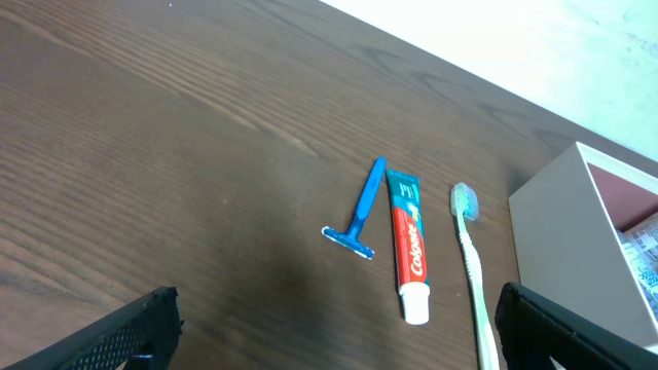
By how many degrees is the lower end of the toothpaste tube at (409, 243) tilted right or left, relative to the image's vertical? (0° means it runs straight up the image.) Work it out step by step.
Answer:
Ends: lower (417, 324); upper (403, 168)
Result: 5° right.
